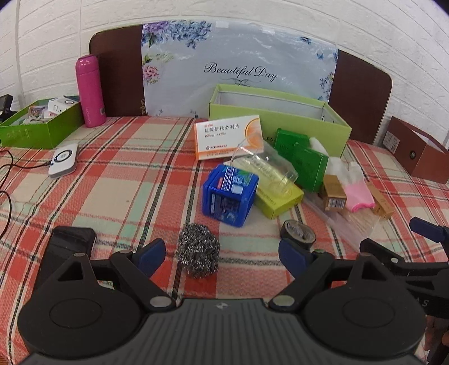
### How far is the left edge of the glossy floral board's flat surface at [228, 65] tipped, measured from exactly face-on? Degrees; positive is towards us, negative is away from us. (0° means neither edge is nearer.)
0

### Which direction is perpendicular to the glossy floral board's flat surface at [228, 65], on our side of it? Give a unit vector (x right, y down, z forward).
[-0.02, 0.62, -0.79]

